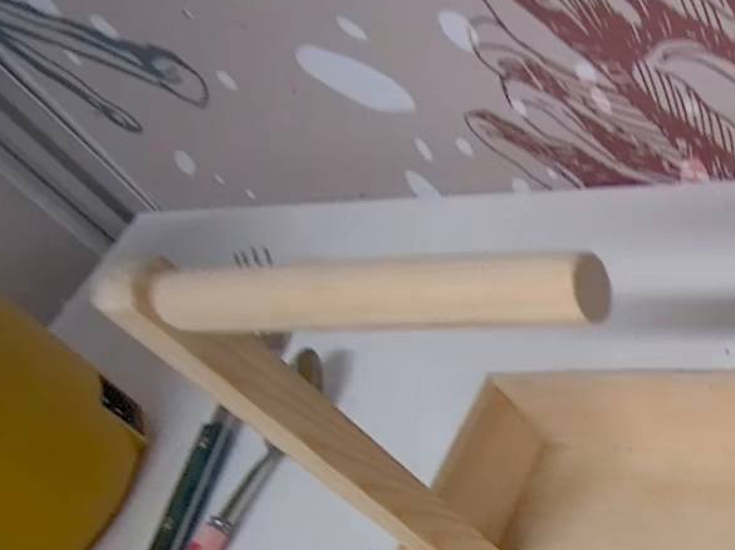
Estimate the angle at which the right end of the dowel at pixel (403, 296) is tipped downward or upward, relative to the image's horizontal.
Upward by 2°
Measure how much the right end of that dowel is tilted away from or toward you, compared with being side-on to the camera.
Toward me by 48°
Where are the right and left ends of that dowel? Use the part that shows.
(610, 289) and (149, 306)
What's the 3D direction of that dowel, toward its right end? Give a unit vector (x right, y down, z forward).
[0.67, -0.11, -0.73]
